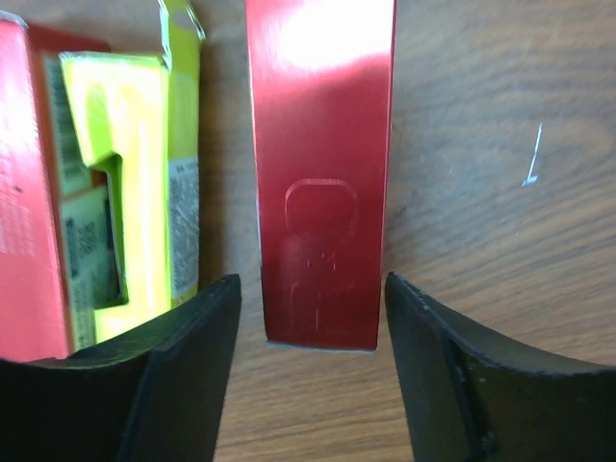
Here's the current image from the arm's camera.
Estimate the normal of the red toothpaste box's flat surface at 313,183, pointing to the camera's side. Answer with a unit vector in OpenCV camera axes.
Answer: [-0.13, 0.31, -0.94]
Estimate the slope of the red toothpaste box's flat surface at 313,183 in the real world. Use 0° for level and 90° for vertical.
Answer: 3°
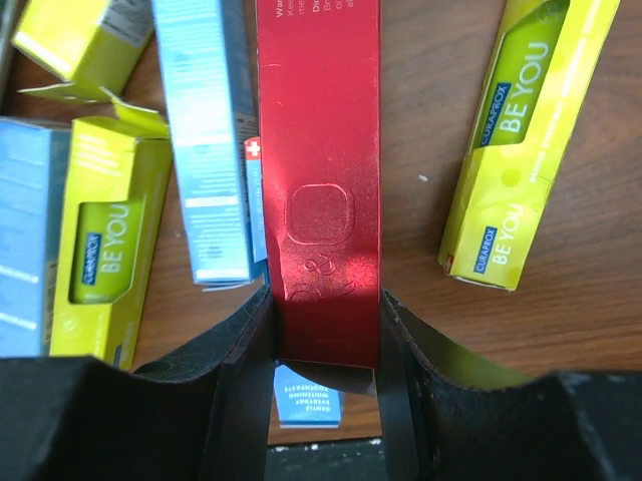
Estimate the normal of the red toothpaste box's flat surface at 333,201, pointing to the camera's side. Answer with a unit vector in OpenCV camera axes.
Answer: [-0.20, 0.15, -0.97]
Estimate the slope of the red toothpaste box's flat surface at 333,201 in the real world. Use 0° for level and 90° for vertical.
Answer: 5°
